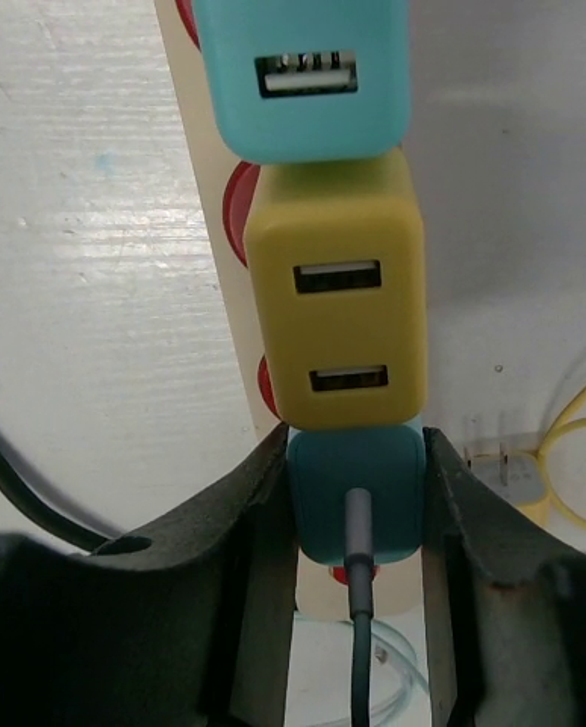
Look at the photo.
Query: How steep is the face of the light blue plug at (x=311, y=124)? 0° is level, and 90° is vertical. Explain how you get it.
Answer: Normal (right, down, forward): x=-0.10, y=0.60, z=-0.79
Up: x=-0.05, y=0.58, z=-0.82
Result: 4°
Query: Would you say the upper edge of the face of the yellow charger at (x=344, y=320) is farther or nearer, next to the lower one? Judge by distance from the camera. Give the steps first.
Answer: Normal (right, down, forward): x=-0.07, y=0.62, z=-0.78
Result: Nearer
